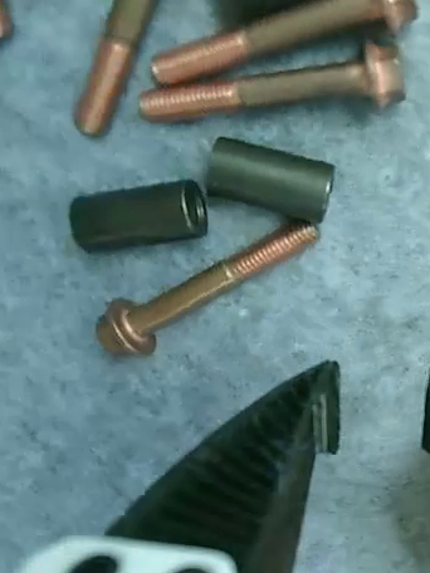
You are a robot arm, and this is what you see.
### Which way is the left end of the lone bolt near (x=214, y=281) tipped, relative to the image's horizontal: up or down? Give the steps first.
Ends: left (x=100, y=343); right (x=316, y=225)
Result: down

